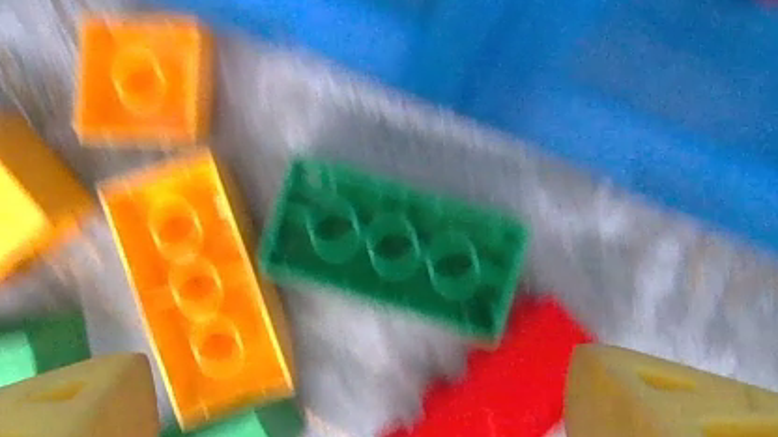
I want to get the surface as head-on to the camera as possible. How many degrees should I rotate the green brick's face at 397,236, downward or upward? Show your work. Normal (right, down, forward): (0.00, 0.11, -0.99)
Result: Turn it up by 8 degrees.
